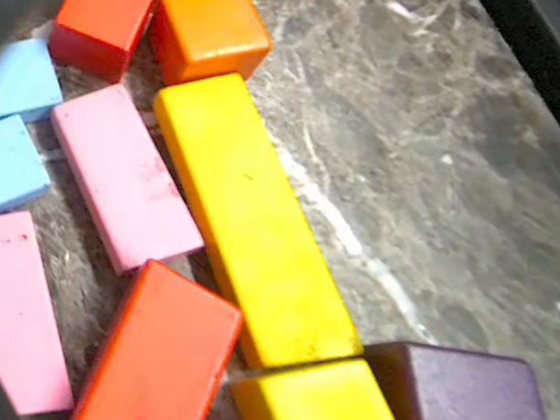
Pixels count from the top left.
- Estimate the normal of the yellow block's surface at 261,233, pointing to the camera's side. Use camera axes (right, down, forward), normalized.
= x=0.34, y=-0.26, z=-0.90
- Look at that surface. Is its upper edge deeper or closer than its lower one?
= deeper
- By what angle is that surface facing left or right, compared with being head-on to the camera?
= 19° right
